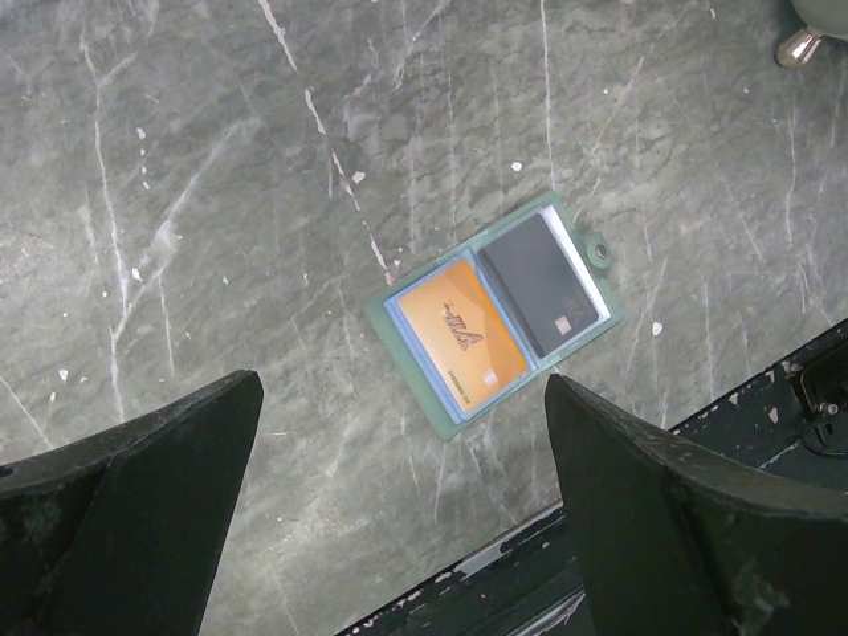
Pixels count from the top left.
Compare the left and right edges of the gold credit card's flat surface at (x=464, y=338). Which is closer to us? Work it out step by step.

Normal (right, down, forward): [0.20, -0.02, -0.98]
Result: left

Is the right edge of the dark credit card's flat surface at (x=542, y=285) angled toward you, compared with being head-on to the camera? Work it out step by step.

Normal (right, down, forward): [0.28, -0.05, -0.96]
Result: no

